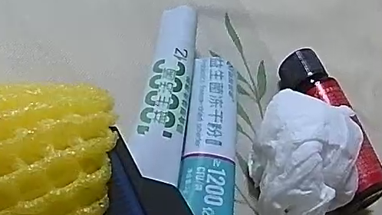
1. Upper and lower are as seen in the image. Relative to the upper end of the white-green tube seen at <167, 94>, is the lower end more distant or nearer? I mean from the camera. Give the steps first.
Ends: lower <150, 181>; upper <179, 5>
Axis, upper to lower (right, down, forward): (-0.11, 0.85, -0.52)
Result: Nearer.
